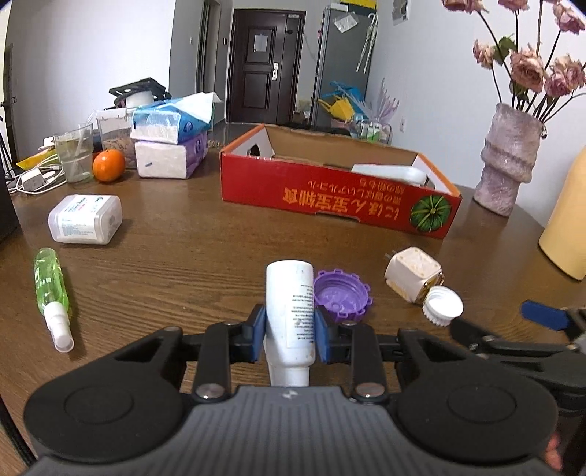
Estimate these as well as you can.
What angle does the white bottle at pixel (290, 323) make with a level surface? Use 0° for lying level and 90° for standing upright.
36 degrees
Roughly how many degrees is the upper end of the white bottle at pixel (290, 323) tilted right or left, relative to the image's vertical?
1 degree left
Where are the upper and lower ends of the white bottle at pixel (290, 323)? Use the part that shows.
(289, 259) and (291, 386)
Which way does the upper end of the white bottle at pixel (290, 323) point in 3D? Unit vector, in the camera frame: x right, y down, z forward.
(-0.02, -0.95, 0.32)
